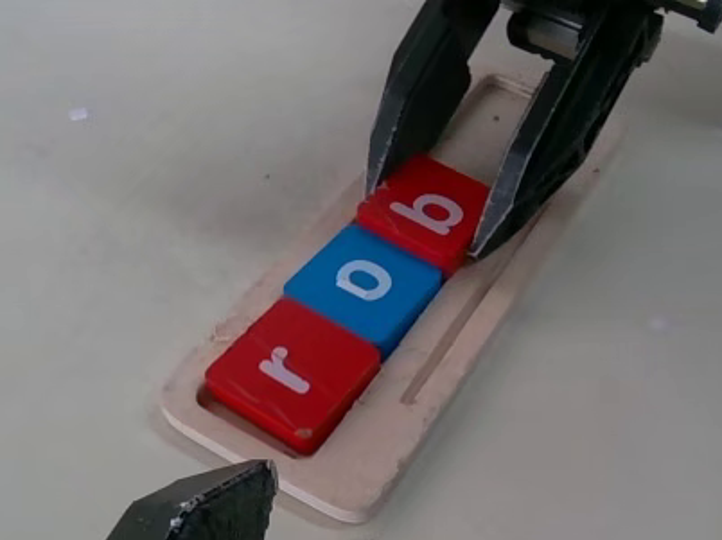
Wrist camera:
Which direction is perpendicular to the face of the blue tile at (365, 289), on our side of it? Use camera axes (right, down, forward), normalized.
[0.03, -0.69, -0.72]
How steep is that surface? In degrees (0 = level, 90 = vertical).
2°
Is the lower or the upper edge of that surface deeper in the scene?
Upper
